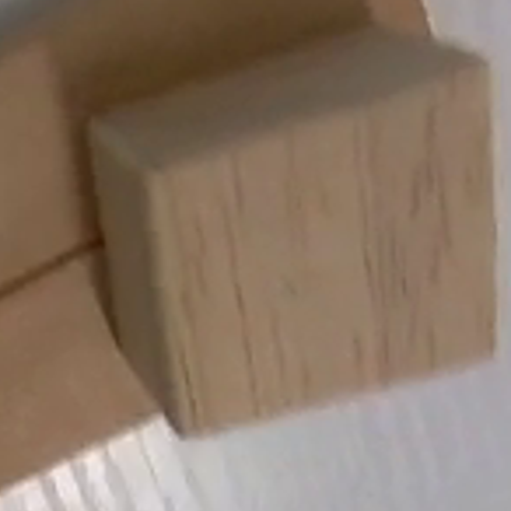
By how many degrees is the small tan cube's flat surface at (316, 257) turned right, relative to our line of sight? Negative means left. 19
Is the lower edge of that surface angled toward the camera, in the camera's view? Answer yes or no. No
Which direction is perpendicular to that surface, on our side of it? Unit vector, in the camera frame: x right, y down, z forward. x=0.28, y=0.26, z=-0.93
